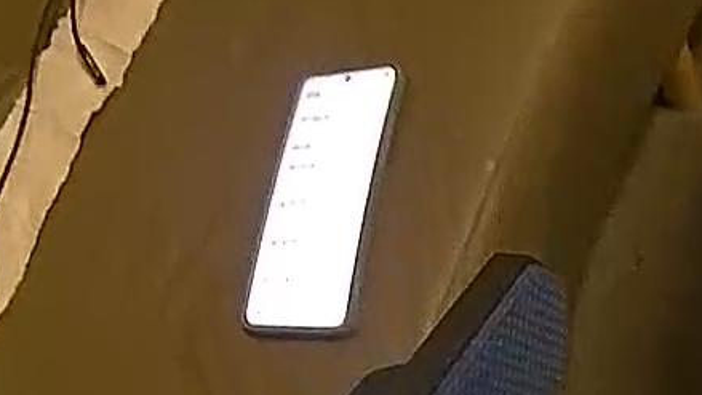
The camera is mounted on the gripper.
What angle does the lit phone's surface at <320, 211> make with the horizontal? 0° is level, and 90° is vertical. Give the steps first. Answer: Normal (right, down, forward): x=-0.52, y=-0.47, z=-0.71
Up: x=-0.51, y=-0.47, z=-0.72
Result: 1°
